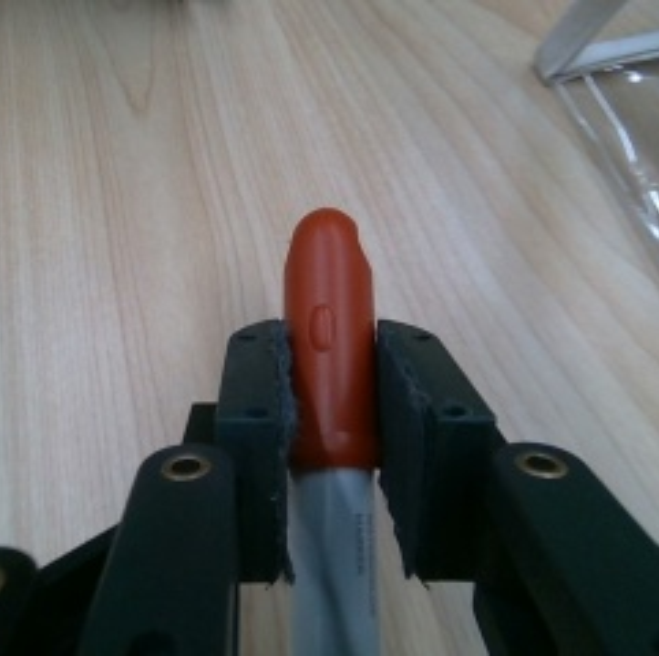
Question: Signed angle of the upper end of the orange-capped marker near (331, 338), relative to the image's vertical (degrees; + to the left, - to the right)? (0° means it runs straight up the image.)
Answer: 4

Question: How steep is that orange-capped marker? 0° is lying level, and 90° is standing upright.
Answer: 1 degree

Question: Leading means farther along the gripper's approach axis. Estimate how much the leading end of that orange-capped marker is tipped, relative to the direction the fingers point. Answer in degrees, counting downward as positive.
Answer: -45

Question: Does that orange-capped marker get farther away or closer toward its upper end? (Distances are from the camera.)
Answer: farther away

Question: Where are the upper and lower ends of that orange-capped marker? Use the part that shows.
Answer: (323, 209) and (339, 469)

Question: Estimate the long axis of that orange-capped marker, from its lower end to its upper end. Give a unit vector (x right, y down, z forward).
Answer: [-0.05, -0.89, 0.45]

